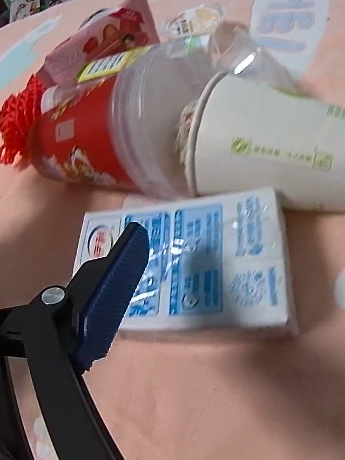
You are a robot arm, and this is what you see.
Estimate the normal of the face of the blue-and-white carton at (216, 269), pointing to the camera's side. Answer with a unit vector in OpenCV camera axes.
[-0.40, -0.34, -0.85]
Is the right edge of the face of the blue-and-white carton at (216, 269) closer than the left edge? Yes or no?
yes
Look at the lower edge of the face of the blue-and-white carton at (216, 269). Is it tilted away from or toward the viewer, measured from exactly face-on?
toward the viewer
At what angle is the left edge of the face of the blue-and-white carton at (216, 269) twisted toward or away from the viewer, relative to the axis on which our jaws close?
away from the viewer by 11°
